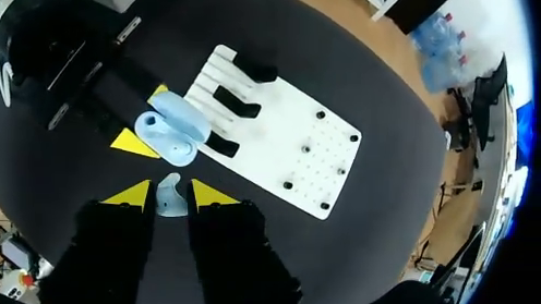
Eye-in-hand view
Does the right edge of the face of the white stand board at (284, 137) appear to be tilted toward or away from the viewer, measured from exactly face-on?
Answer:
Away
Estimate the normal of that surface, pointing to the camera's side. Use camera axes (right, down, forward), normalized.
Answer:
[0.31, -0.03, -0.95]
